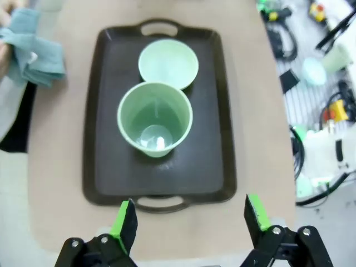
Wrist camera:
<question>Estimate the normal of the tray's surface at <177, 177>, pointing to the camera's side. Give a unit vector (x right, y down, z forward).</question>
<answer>x=0.10, y=-0.22, z=-0.97</answer>
